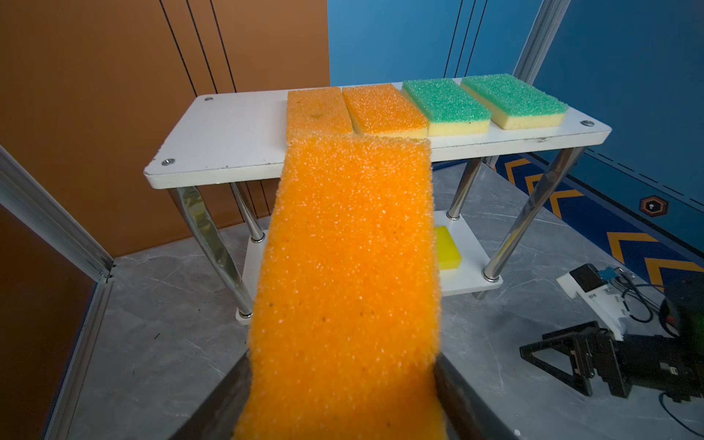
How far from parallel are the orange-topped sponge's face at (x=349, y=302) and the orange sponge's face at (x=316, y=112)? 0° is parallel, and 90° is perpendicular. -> 21°
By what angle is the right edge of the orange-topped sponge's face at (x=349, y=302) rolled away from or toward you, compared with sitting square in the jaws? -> 1° toward
